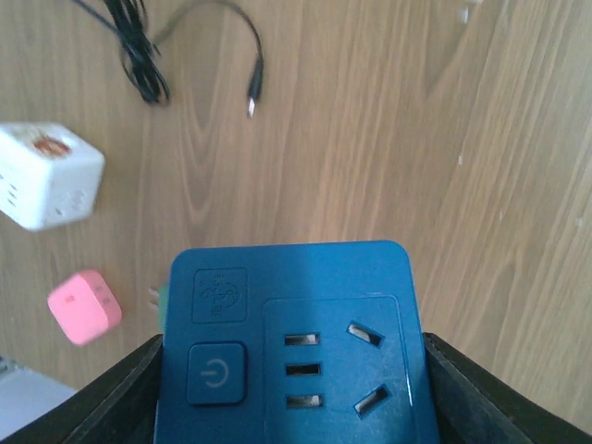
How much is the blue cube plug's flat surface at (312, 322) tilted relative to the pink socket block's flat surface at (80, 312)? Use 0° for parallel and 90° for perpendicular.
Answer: 40 deg.
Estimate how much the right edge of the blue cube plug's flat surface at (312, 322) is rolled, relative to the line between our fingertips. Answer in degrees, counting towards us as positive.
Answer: 1
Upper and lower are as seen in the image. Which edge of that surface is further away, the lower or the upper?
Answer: Upper.
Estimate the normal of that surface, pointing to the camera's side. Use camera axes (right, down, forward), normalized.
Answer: x=-0.02, y=-0.40, z=-0.92
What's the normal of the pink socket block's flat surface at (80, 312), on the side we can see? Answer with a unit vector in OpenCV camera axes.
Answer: x=-0.34, y=0.20, z=-0.92
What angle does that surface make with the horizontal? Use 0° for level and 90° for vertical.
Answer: 3 deg.
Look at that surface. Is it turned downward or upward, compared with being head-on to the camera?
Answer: Down.
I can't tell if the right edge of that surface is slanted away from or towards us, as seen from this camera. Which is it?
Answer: Towards.
